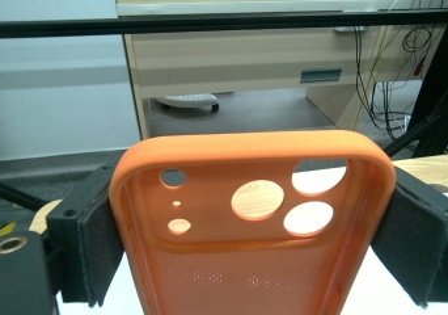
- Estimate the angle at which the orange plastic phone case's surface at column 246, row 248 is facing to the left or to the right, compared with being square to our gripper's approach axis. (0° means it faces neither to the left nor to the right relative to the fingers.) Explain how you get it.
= Normal (right, down, forward): (0.06, 0.47, -0.88)
Fingers: (-0.03, -0.32, 0.95)
Result: 2° right
